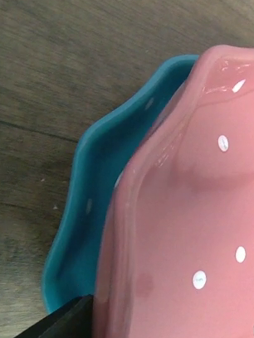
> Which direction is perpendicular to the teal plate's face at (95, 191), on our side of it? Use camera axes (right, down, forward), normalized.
(0.32, -0.07, -0.95)
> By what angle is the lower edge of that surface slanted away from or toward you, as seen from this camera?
0 deg
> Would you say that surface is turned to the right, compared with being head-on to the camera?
Yep
